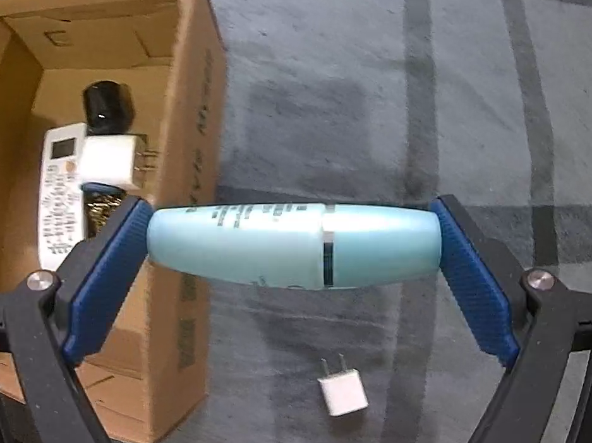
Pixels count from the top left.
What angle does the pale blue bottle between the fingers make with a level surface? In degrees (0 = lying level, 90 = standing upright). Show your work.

Ends: right [442, 246]; left [146, 234]
Axis, left to right (right, down, forward): [0.99, 0.03, -0.10]
Up: [-0.04, -0.15, -0.99]
Result: 3 deg

